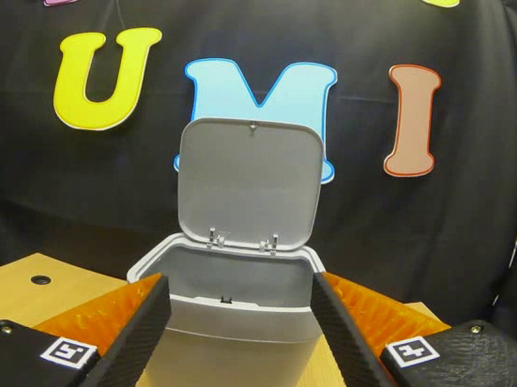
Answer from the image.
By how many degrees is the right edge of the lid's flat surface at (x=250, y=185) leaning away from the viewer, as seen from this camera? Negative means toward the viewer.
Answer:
-4
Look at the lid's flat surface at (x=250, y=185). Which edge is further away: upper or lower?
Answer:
The lower edge.
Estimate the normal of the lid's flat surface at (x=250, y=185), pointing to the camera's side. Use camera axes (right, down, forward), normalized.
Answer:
[-0.04, 0.31, -0.95]
